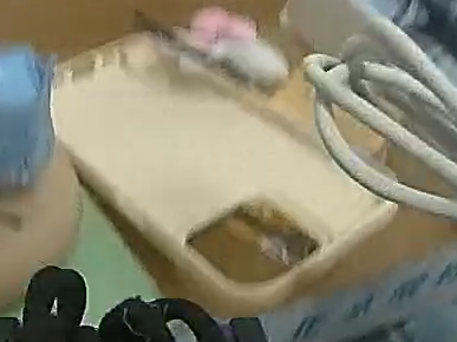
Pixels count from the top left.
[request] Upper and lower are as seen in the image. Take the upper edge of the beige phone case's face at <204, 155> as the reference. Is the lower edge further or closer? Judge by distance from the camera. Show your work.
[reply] Normal (right, down, forward): [-0.03, -0.74, -0.68]
Result: closer
